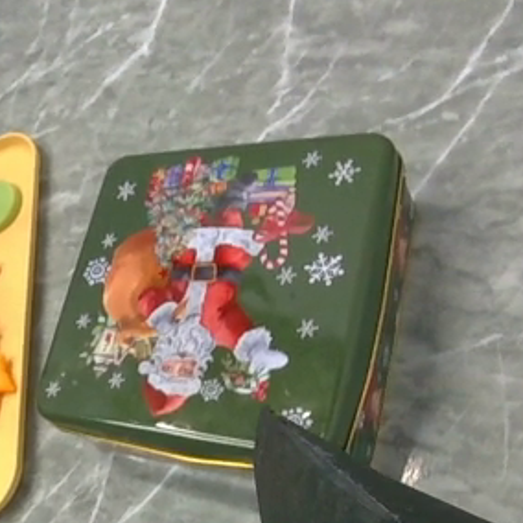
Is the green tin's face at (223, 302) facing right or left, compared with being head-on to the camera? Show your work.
Normal (right, down, forward): x=-0.35, y=-0.46, z=-0.82
Result: Left
